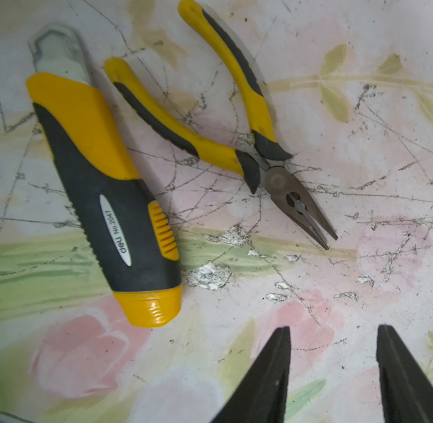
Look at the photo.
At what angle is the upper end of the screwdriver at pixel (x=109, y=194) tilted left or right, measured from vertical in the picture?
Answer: 22° left
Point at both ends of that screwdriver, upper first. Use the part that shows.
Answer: (x=40, y=21) and (x=162, y=325)
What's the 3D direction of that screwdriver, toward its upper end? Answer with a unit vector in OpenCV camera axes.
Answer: (-0.32, -0.95, 0.01)
